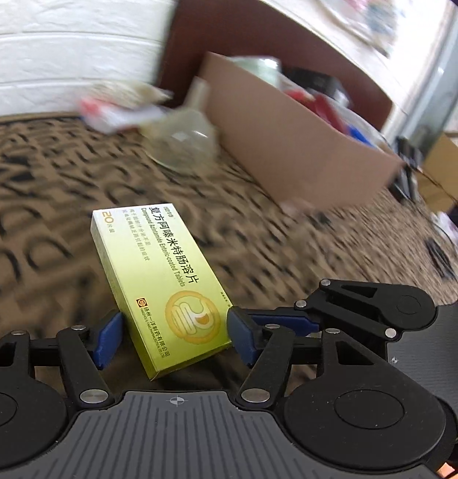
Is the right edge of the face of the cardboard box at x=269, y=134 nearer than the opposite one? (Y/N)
Y
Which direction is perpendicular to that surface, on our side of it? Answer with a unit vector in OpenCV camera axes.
(-0.76, 0.15, -0.64)
